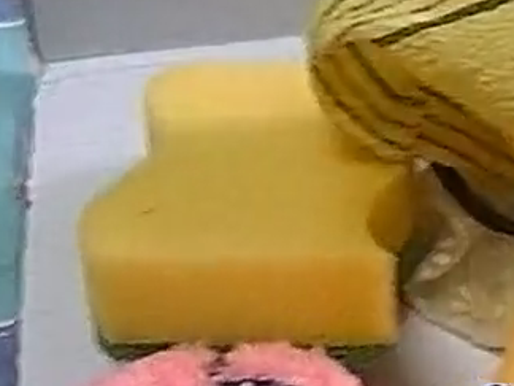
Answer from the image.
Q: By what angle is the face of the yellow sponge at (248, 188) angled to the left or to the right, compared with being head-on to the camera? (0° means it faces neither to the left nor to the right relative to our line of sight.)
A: left by 9 degrees
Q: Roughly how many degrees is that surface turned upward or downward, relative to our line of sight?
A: up by 54 degrees
